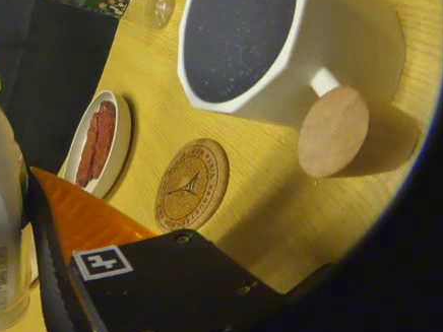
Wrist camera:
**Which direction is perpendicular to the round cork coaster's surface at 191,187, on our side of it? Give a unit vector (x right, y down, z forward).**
x=-0.72, y=-0.16, z=-0.67

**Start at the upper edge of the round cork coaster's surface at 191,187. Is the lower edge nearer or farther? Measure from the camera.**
nearer

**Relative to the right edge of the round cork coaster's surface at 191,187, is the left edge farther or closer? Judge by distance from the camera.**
farther

